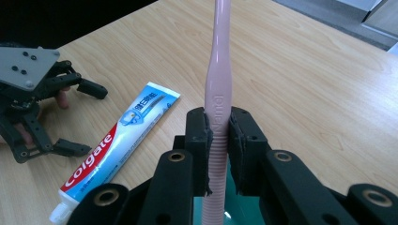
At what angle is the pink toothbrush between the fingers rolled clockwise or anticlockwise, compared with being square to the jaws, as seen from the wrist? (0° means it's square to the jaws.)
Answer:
0°
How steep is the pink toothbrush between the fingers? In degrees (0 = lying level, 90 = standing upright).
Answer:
41°
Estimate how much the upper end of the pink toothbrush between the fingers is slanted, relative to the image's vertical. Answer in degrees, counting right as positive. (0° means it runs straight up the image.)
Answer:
1
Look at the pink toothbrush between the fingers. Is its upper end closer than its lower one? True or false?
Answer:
true
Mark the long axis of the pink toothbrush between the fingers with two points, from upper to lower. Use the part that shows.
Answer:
(x=221, y=0) and (x=216, y=224)
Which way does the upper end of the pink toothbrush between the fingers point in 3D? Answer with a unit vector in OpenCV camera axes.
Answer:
(0.00, -0.99, -0.14)
